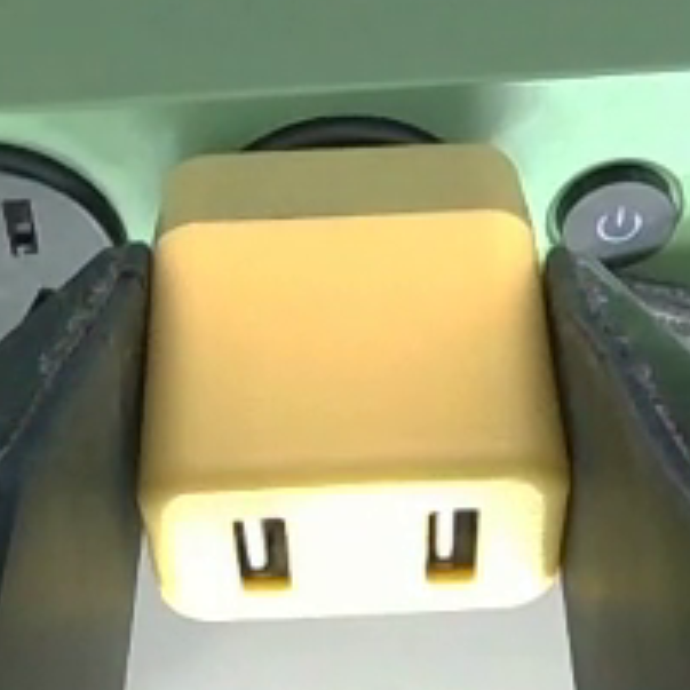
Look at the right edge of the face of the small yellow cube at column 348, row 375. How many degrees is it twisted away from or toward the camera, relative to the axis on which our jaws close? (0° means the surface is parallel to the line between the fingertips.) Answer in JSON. {"direction": "none", "degrees": 0}
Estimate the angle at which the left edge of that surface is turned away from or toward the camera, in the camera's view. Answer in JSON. {"direction": "away", "degrees": 1}
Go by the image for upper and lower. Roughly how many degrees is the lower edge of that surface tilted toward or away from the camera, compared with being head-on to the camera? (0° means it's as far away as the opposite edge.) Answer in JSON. {"direction": "toward", "degrees": 30}
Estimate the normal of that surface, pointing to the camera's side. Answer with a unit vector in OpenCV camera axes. [-0.02, -0.52, -0.85]
